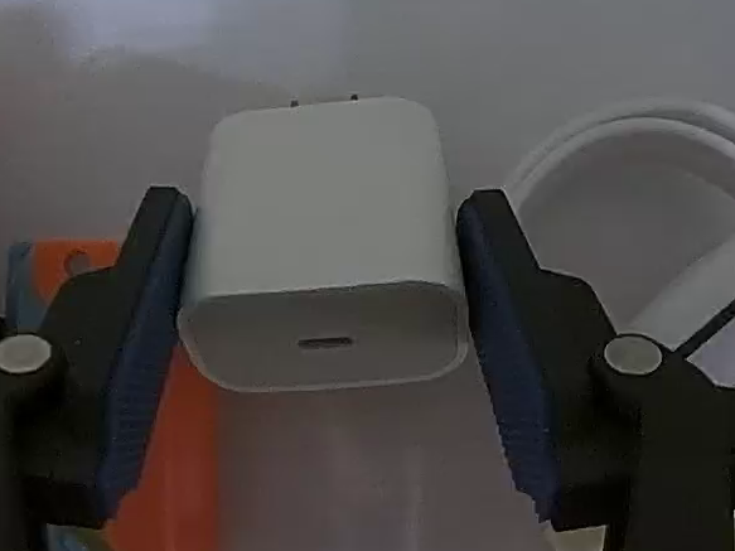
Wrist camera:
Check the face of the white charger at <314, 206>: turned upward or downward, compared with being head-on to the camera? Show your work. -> Normal (right, down, forward): (-0.05, -0.47, -0.88)
Result: Upward.
